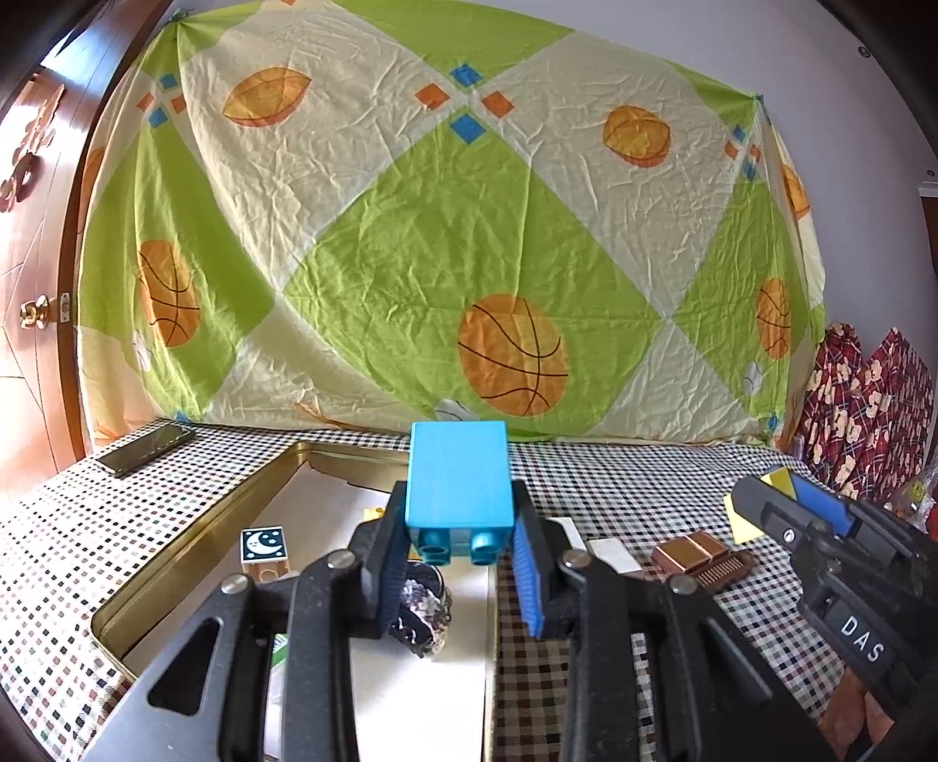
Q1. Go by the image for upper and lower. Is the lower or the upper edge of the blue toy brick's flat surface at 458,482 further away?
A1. The upper edge.

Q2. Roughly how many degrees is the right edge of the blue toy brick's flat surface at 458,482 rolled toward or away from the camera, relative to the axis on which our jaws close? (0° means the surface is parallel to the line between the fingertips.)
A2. Toward the camera by 2 deg.

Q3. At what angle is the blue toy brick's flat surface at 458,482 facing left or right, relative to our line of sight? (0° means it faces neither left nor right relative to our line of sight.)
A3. Left by 1 deg.

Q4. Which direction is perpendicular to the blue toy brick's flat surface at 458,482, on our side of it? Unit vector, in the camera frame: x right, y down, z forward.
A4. x=0.00, y=-0.68, z=-0.73

